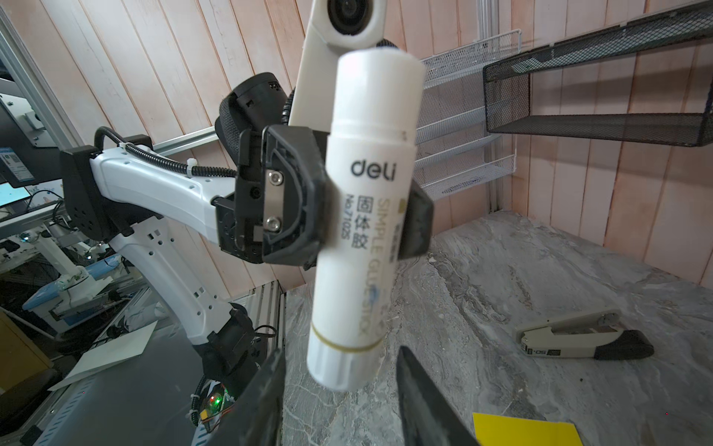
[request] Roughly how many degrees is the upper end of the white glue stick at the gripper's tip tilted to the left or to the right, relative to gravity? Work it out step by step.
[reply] Ends: upper (384, 47); lower (338, 390)
Axis, lower to upper (right, down, forward): [0.13, -0.96, -0.23]
Up: [-0.24, -0.88, -0.41]
Result: right by 23°
